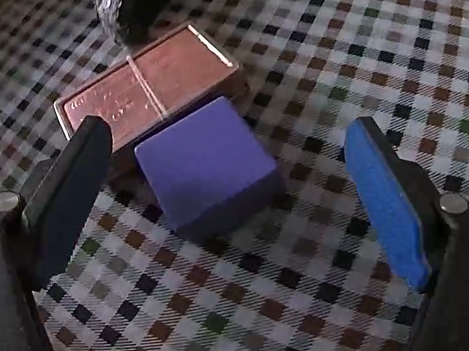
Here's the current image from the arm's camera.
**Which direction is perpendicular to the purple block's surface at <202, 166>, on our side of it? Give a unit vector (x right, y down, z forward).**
(-0.20, -0.38, -0.90)

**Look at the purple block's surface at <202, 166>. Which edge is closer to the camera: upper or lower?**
Lower.

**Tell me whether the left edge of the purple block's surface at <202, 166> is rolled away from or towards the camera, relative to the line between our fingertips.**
Away.

